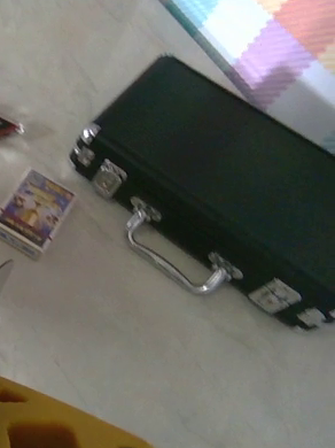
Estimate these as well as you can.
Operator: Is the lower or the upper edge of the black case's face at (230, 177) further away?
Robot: Upper
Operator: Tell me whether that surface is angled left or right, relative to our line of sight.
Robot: Right
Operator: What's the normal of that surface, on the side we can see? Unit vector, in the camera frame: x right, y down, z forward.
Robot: [0.49, -0.51, -0.70]
